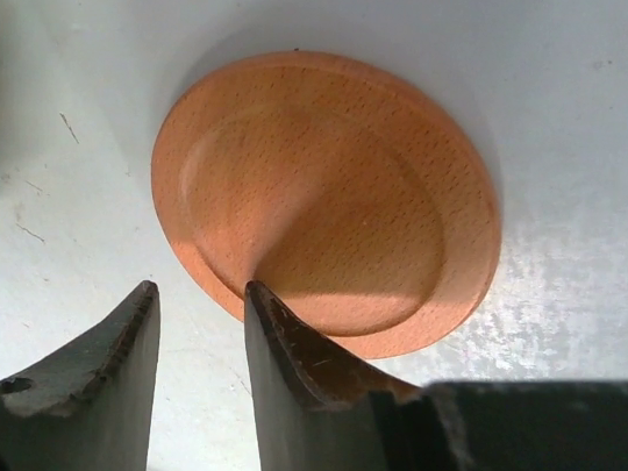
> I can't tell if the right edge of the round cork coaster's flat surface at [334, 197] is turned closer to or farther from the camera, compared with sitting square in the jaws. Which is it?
Closer.
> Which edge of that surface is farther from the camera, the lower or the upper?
Lower.
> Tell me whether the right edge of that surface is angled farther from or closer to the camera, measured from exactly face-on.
Closer.
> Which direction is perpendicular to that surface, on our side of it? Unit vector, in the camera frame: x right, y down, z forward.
x=-0.34, y=0.53, z=-0.78
